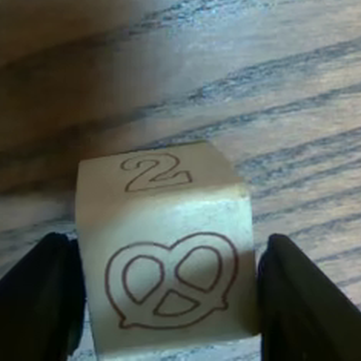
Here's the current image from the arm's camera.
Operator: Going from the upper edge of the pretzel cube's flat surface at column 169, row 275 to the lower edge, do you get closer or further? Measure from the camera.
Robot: further
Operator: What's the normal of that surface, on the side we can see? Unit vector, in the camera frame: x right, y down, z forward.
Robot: x=0.14, y=0.24, z=-0.96
